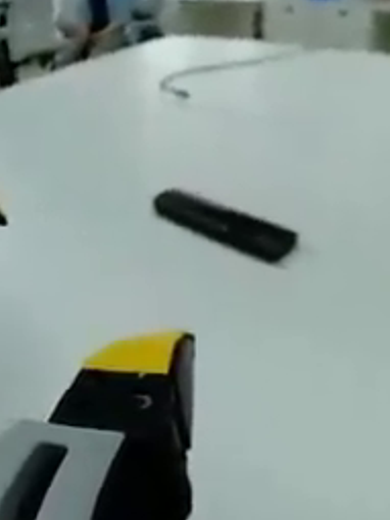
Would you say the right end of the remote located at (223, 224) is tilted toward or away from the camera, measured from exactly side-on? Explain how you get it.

Ends: right (292, 249); left (155, 197)
Axis, left to right (right, down, forward): (0.74, 0.33, -0.58)
Result: toward

